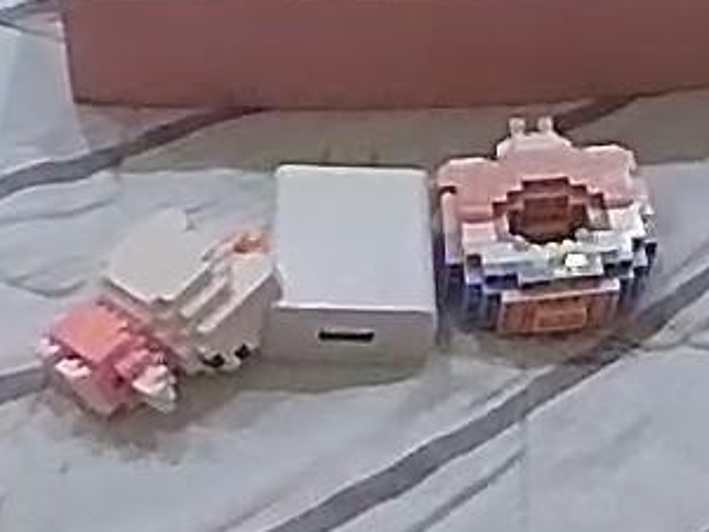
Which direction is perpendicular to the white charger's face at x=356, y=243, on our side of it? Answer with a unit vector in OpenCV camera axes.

[0.03, -0.63, -0.78]

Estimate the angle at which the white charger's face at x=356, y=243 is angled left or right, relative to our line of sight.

right by 3°

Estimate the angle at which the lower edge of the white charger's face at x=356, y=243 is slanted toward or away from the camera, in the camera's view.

toward by 40°

